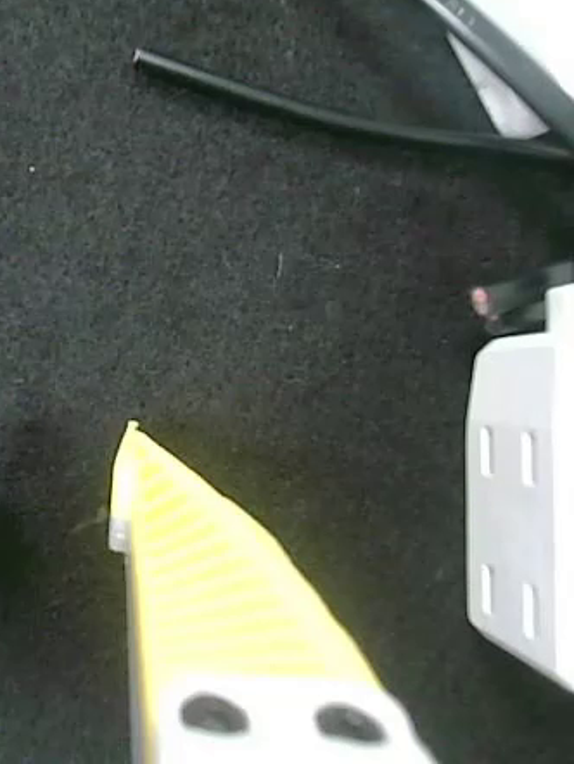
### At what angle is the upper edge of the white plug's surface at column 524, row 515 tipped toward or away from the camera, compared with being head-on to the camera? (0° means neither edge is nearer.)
3 deg away.

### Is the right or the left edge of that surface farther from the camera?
Left.

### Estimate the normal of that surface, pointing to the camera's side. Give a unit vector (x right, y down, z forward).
x=-0.96, y=-0.06, z=-0.26

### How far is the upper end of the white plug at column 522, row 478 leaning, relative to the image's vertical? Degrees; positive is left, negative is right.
0

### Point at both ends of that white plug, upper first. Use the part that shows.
column 522, row 287 and column 520, row 680

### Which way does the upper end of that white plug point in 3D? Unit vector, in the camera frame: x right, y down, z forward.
x=0.04, y=-0.99, z=0.11

